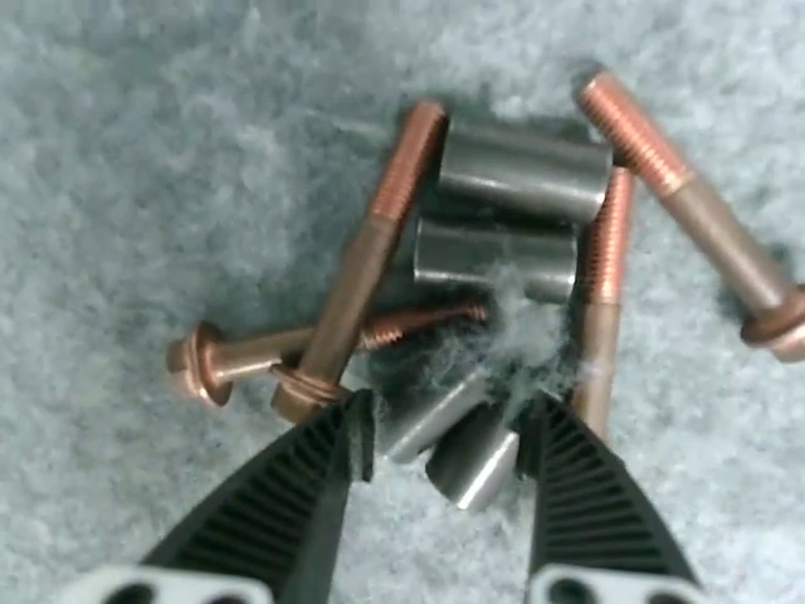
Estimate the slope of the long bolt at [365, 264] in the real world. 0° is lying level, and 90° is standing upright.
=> 7 degrees
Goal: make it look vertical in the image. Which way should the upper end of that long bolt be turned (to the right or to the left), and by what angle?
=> turn it 24 degrees left
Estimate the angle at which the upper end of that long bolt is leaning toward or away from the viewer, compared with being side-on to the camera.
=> 3 degrees toward
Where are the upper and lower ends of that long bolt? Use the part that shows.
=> [436, 103] and [294, 421]
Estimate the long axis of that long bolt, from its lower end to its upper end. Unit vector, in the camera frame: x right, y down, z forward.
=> x=0.41, y=-0.91, z=-0.08
